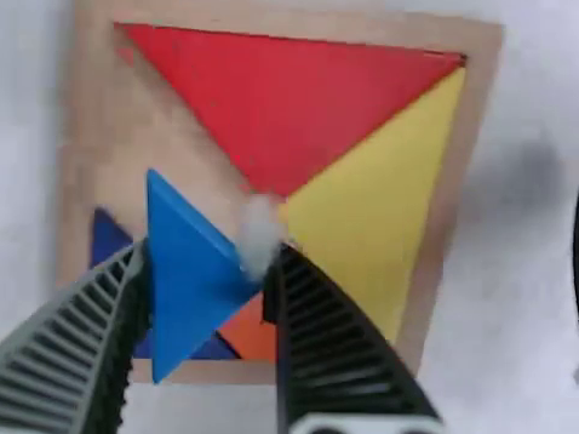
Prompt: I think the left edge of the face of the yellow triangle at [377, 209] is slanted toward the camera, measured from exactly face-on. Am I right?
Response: yes

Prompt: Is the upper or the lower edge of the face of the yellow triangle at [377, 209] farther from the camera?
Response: lower

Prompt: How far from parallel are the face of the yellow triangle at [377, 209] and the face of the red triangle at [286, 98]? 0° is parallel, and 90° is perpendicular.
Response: 2 degrees

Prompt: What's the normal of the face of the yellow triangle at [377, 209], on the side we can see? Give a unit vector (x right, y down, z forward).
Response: [0.25, 0.34, -0.91]

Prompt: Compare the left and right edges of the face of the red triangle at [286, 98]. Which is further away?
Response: right

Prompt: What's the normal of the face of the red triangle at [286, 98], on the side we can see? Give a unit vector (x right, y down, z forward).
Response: [0.22, 0.33, -0.92]

